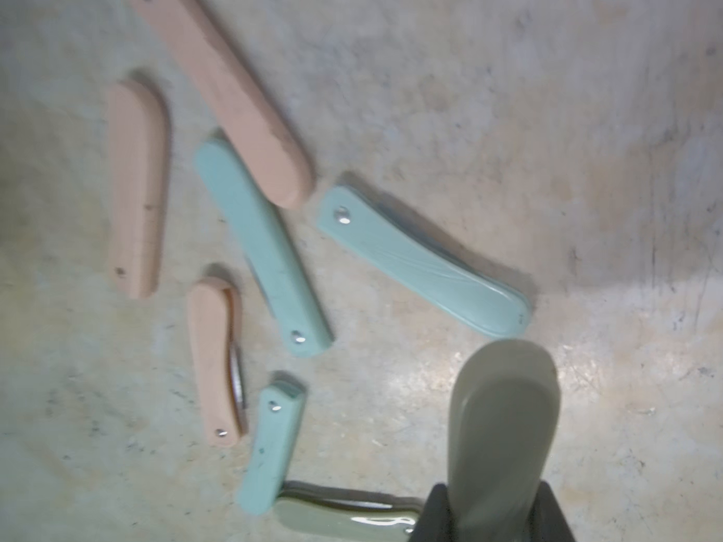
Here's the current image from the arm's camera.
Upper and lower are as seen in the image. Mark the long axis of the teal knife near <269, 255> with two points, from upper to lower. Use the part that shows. <213, 138> and <316, 354>
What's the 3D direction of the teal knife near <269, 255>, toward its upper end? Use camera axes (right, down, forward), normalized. x=-0.39, y=-0.92, z=-0.02
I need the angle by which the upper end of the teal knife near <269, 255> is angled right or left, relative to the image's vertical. 26 deg left
